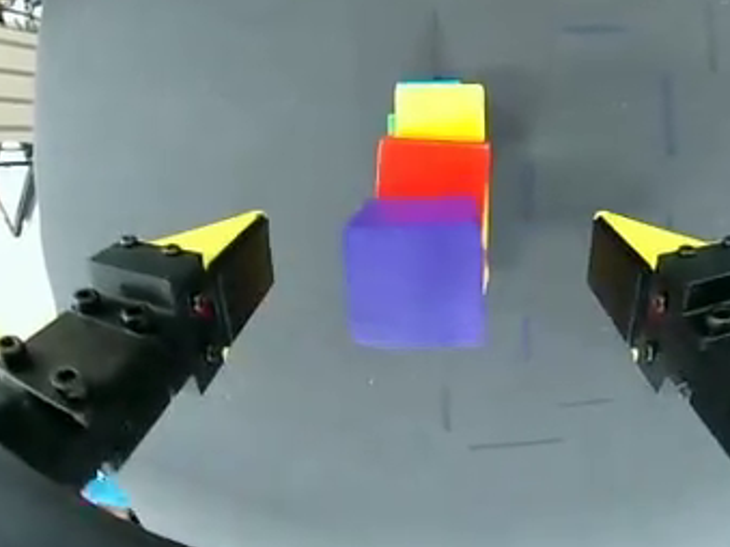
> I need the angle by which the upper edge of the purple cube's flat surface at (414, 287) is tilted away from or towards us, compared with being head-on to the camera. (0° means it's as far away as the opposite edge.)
28 degrees towards
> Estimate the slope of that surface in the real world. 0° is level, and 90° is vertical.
8 degrees
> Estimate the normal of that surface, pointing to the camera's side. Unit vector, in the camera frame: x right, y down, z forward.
[-0.13, 0.44, -0.89]
